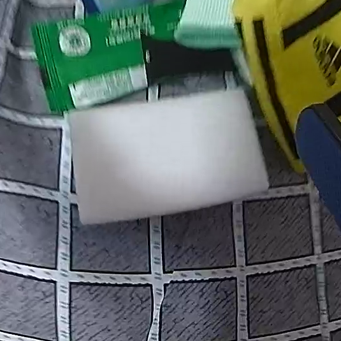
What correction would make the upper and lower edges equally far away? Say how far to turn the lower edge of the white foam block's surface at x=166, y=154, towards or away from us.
Turn it away from us by 2 degrees.
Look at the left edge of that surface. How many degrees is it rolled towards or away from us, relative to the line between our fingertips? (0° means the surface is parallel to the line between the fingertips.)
Away by 3 degrees.
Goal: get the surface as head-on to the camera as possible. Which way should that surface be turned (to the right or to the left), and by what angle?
Turn it left by 3 degrees.
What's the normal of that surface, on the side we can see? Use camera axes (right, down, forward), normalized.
(0.06, 0.00, -1.00)
